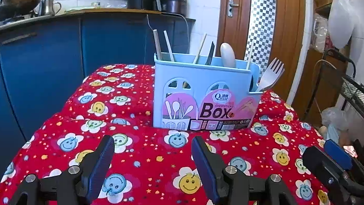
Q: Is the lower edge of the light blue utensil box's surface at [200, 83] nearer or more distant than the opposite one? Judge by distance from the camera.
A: more distant
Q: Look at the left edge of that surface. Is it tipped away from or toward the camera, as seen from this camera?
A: toward
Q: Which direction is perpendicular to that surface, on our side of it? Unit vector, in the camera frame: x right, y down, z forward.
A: (0.13, 0.48, -0.87)
